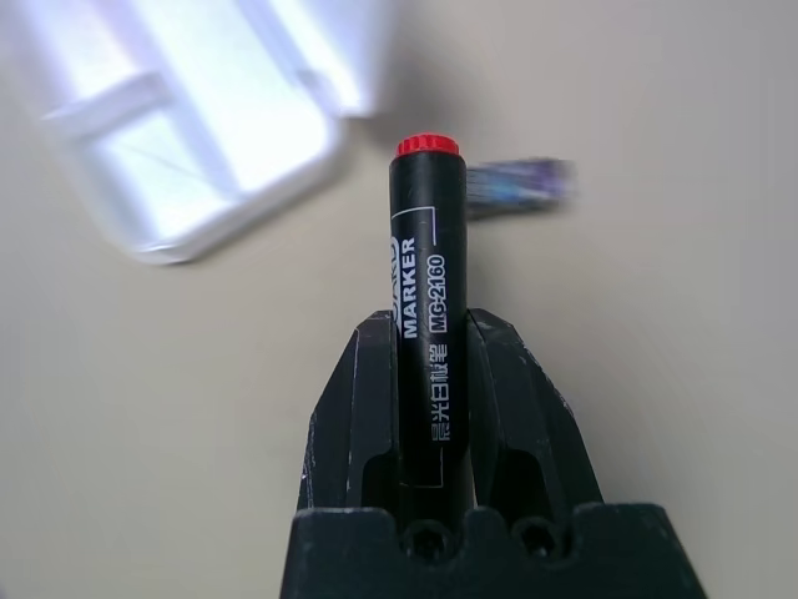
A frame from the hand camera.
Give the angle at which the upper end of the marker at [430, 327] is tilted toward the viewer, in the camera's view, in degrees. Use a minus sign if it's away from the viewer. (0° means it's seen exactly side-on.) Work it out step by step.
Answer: Ends: upper [425, 134]; lower [434, 529]
Axis, lower to upper (right, down, forward): (-0.01, -0.99, 0.16)
Result: -7
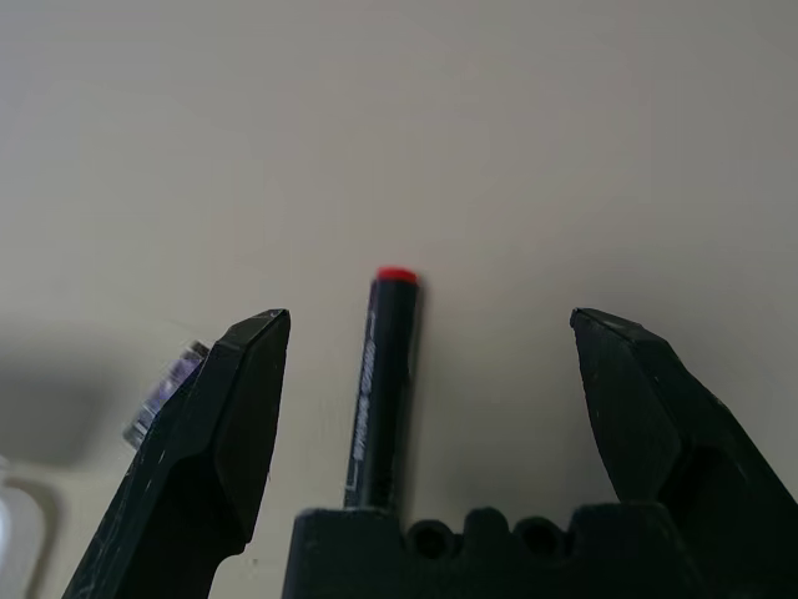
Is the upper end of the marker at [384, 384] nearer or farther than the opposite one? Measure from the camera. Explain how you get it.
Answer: Ends: upper [395, 267]; lower [371, 510]
Axis, lower to upper (right, down, forward): (0.09, -0.93, 0.36)
Result: Farther.
